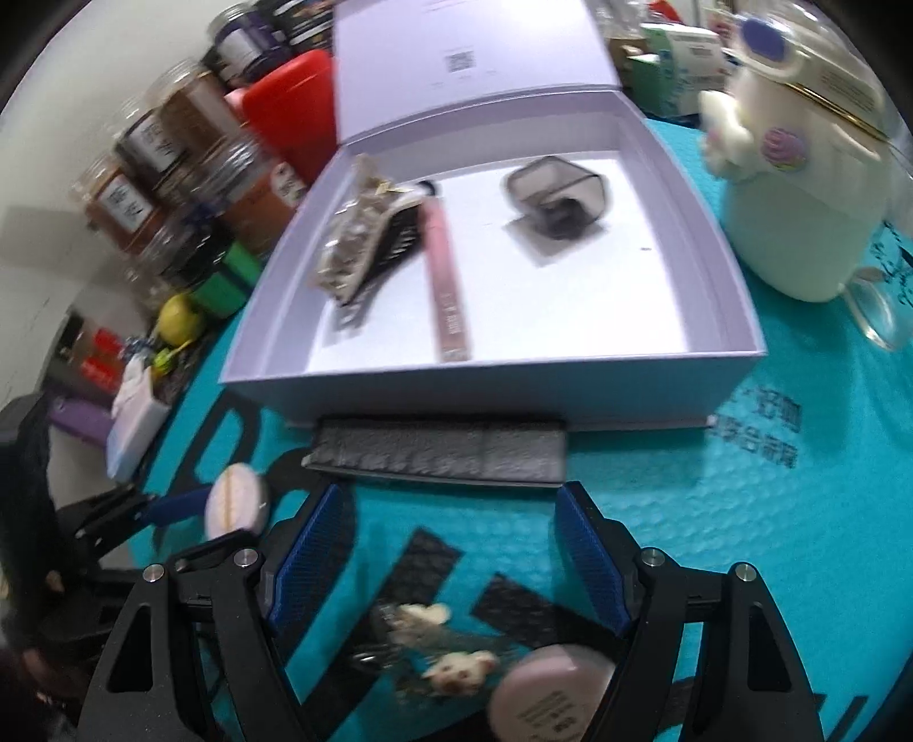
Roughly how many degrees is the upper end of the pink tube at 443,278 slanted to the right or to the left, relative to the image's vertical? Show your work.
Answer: Ends: upper 428,196; lower 457,361
Result: 10 degrees to the left.
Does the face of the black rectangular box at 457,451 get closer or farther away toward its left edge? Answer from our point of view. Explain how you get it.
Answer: Normal (right, down, forward): (-0.31, -0.43, -0.85)
Result: Farther away.
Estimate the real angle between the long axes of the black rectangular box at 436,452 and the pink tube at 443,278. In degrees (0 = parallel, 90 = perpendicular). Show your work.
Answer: Ends: left 307,444; right 566,454
Axis, right to left (right, down, forward): (-0.95, 0.05, 0.32)
Other ends: upper 428,196; lower 457,361
Other axis, lower to upper: (-0.14, -0.86, 0.49)
Result: 76 degrees.
